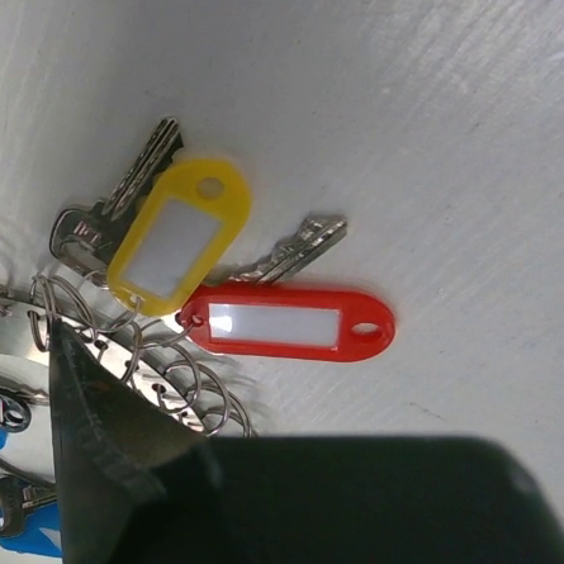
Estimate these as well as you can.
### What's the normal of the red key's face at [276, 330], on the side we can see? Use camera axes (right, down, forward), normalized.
[-0.05, 0.59, -0.80]

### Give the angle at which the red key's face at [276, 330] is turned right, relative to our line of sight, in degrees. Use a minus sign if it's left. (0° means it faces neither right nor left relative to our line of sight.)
-5

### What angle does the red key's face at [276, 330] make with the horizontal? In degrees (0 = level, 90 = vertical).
3 degrees

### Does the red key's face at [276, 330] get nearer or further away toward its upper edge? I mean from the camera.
nearer

